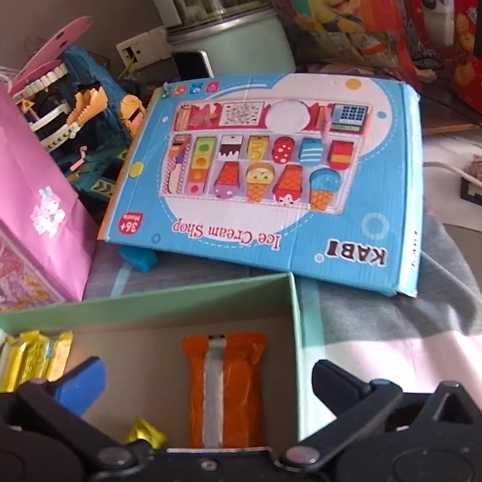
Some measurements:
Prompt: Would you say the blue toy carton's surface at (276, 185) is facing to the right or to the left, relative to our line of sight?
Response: left

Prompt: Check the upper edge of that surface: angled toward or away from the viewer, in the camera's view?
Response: away

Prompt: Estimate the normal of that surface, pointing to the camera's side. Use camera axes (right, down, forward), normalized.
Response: [-0.31, -0.30, -0.91]

